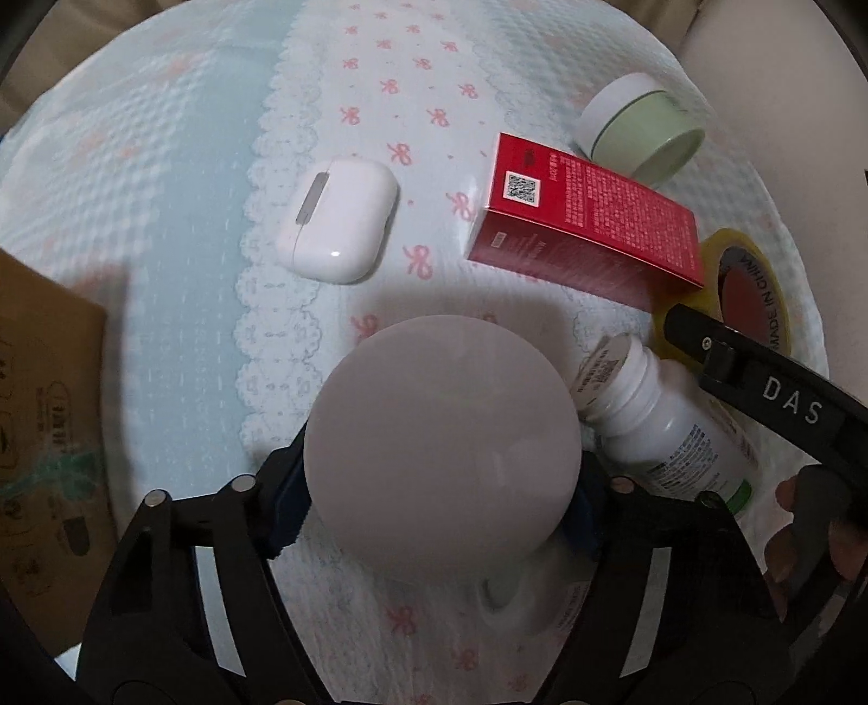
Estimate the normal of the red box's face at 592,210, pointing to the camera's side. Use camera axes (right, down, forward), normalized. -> (0.10, -0.17, -0.98)
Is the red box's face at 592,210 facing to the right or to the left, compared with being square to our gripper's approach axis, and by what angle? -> 5 degrees to the right
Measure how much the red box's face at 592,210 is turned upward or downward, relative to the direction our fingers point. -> 27 degrees upward
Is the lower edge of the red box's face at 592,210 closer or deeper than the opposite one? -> Closer
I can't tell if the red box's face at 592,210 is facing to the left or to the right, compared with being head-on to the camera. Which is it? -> To the right
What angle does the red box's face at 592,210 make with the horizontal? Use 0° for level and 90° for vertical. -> 2 degrees
